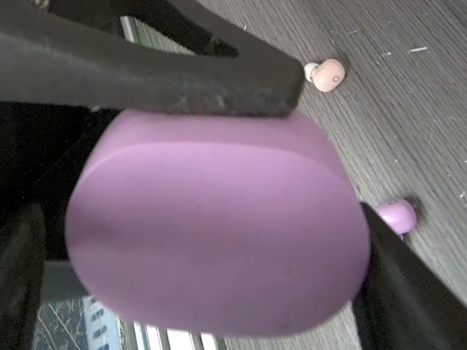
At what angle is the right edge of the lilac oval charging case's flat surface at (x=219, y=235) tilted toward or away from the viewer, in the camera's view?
Toward the viewer by 5°.
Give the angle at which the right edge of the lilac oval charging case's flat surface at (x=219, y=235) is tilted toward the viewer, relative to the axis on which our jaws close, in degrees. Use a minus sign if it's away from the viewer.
7
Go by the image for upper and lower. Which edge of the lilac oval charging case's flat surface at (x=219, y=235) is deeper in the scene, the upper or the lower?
The lower edge.
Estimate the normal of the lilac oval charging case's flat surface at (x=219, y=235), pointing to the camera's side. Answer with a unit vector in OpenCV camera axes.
[-0.03, 0.59, -0.81]
